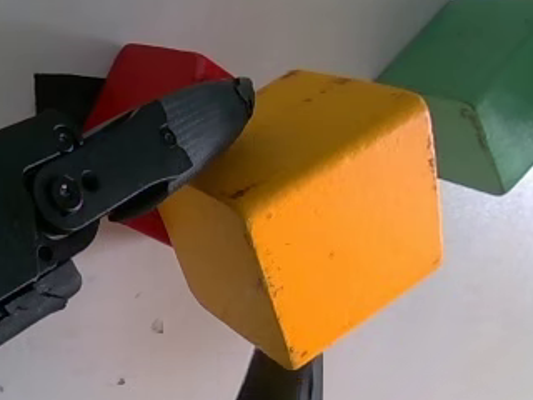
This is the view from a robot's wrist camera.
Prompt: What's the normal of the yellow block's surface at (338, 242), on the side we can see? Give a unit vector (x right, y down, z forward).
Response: x=0.58, y=0.24, z=-0.78

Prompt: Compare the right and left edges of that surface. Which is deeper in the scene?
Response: Right

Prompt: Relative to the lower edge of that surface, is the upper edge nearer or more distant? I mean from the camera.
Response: Nearer

